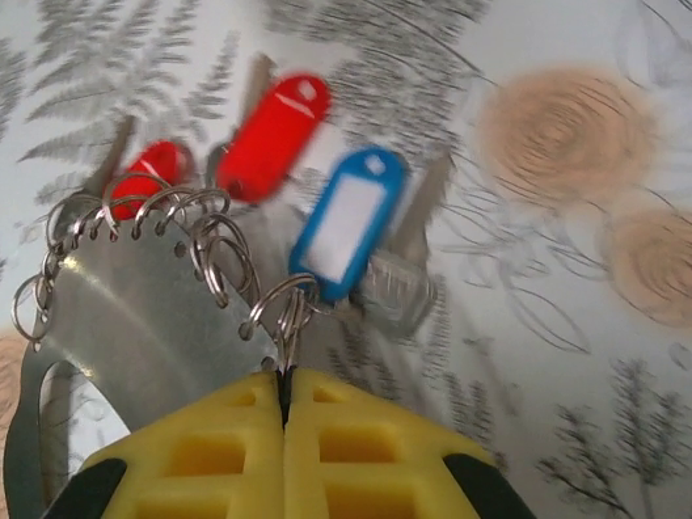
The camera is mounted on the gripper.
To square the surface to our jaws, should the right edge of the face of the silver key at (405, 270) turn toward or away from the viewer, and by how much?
turn it 19° away from the viewer
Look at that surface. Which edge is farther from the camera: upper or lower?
upper
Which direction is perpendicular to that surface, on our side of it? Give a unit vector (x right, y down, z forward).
x=-0.21, y=-0.20, z=-0.96
